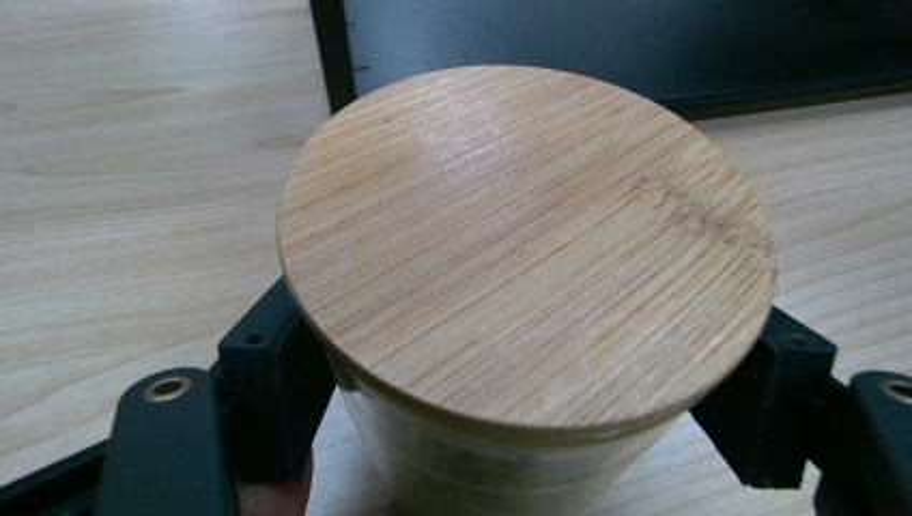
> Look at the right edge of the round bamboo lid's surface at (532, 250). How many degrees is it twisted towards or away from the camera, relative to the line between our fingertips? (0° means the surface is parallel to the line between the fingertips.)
away from the camera by 2 deg
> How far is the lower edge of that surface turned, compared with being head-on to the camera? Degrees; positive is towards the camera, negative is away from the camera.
40
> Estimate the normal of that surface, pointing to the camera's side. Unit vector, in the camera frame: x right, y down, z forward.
(0.03, -0.62, -0.79)
